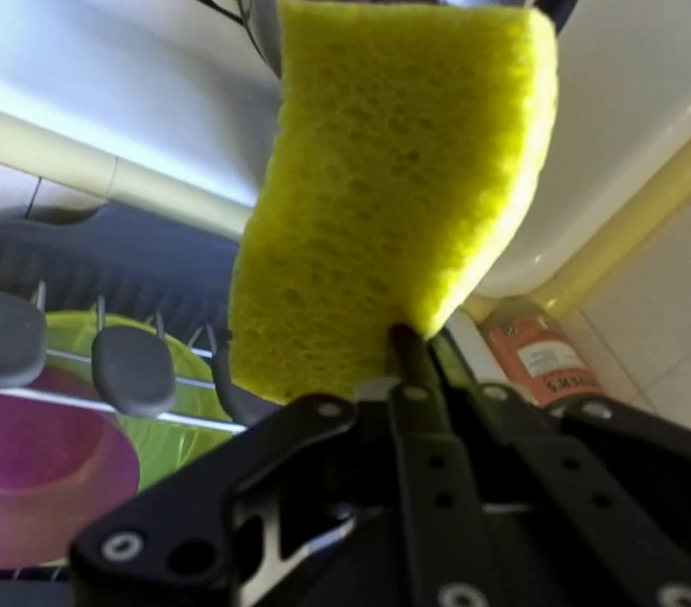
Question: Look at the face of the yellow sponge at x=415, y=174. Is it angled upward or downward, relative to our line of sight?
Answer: Down

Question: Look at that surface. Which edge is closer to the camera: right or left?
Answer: Right

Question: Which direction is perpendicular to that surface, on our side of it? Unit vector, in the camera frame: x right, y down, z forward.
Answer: x=-0.31, y=0.33, z=-0.89

